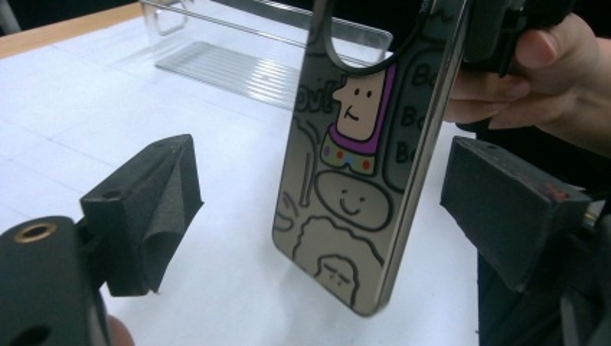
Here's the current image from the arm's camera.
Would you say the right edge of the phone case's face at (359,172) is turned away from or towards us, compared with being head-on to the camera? towards
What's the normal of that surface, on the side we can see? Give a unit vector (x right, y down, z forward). x=-0.63, y=0.04, z=-0.78
